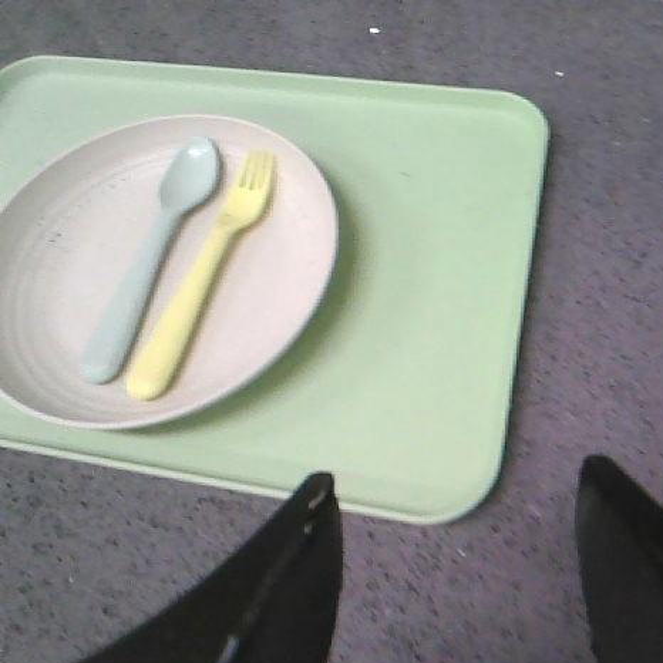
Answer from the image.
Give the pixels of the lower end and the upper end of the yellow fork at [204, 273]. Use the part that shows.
[135, 397] and [270, 153]
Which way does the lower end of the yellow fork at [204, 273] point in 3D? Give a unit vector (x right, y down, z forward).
[-0.34, 0.83, -0.45]
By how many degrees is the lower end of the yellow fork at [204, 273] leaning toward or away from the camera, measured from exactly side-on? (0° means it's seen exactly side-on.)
28 degrees toward the camera
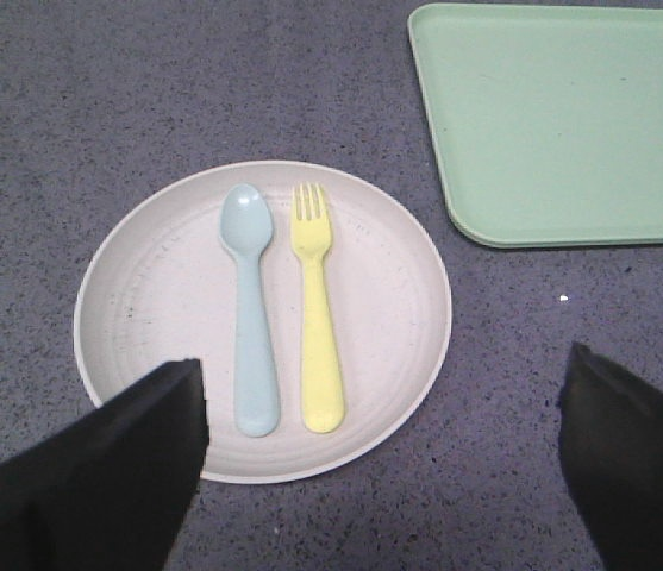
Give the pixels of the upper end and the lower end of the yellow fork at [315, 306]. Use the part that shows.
[306, 184] and [324, 432]
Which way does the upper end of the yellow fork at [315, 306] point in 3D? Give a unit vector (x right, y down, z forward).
[-0.08, -0.83, 0.55]
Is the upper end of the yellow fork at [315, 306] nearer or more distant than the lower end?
more distant
